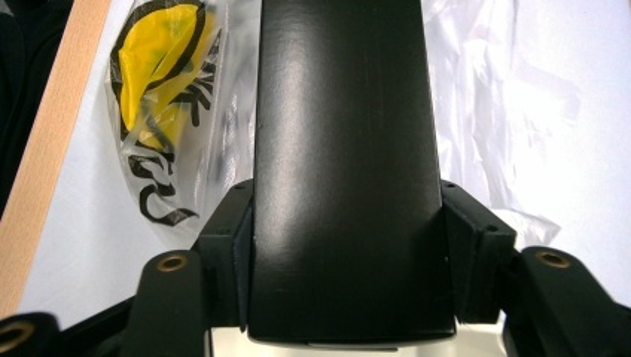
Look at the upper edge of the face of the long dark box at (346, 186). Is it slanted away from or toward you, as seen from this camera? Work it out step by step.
Normal (right, down, forward): x=0.00, y=-0.24, z=-0.97
Result: away
